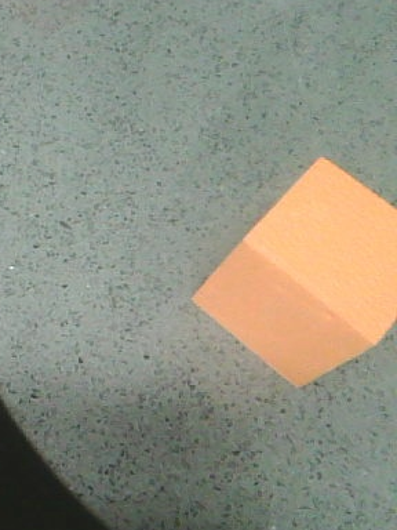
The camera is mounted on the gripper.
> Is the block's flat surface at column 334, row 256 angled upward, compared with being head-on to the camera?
Yes.
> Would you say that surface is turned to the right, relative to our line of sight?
Yes.
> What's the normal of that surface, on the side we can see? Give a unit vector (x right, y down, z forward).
[0.32, -0.43, -0.85]
